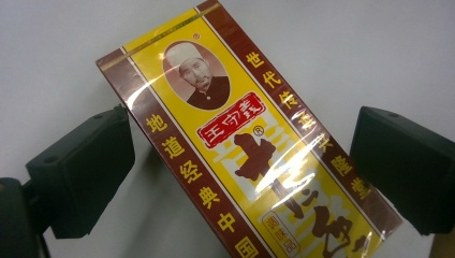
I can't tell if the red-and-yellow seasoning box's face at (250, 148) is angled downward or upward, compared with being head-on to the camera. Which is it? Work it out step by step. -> Normal (right, down, forward): (0.12, -0.26, -0.96)
Result: Upward
